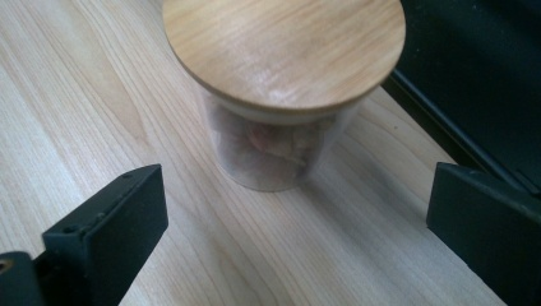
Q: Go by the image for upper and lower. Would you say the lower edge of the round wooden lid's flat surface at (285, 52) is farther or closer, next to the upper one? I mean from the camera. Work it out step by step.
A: Normal (right, down, forward): x=0.07, y=-0.37, z=-0.93
Result: Closer
